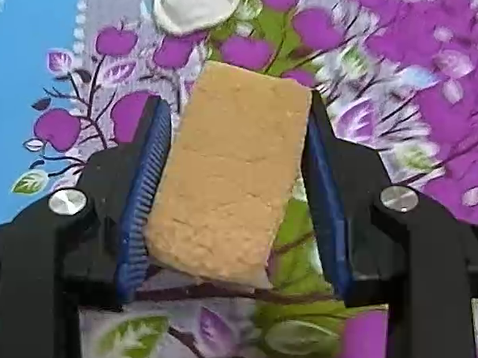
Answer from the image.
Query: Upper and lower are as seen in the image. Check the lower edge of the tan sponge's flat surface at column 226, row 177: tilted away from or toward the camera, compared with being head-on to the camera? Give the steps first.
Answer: Normal (right, down, forward): (0.05, -0.37, -0.93)
Result: Toward the camera
